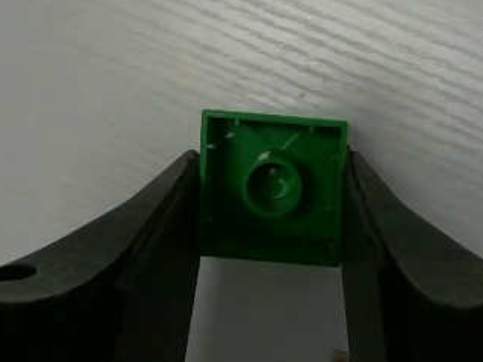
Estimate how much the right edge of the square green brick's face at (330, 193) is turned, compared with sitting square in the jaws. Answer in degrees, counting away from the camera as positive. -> 0
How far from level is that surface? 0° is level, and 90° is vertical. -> 5°
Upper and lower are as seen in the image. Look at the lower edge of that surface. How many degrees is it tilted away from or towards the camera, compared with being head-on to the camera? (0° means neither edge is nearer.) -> 6° away
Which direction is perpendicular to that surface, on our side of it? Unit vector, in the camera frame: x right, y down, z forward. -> x=-0.10, y=0.09, z=-0.99
